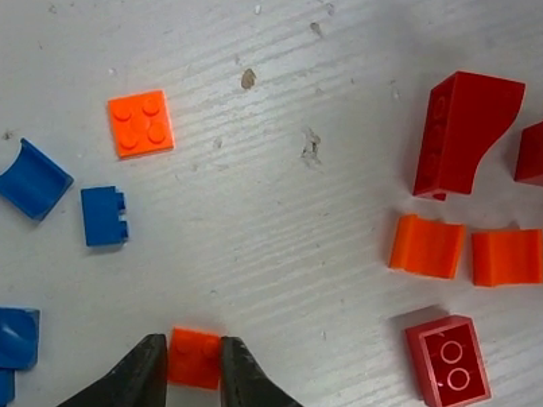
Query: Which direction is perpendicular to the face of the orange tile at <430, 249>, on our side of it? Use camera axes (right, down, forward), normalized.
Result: (-0.01, -0.08, -1.00)
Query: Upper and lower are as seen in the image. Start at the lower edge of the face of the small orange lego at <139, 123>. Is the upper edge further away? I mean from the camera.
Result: yes
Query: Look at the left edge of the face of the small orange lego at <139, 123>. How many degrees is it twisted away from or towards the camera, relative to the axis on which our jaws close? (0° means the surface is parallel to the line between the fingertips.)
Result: 3° towards
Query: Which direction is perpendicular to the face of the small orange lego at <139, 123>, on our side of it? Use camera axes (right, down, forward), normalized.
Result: (0.14, -0.12, -0.98)
